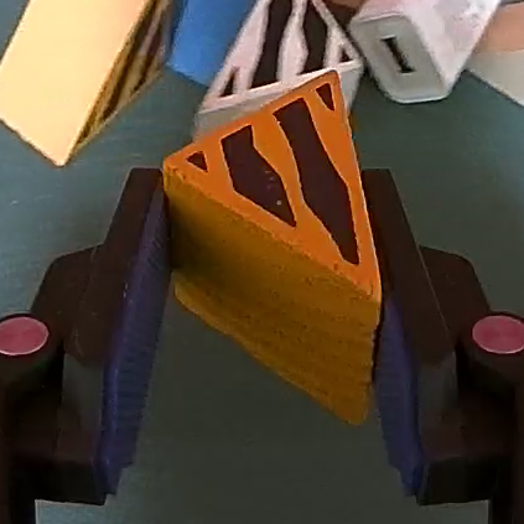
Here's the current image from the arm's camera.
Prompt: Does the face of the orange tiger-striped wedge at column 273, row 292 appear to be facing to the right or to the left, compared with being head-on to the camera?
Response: Left.

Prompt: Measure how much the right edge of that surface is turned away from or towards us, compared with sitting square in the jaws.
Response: 40° towards.

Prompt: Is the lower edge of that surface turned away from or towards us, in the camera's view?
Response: Away.

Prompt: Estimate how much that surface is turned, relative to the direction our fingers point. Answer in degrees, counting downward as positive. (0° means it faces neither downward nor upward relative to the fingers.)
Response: 11

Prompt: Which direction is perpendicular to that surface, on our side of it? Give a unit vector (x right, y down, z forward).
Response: (-0.64, 0.56, -0.53)

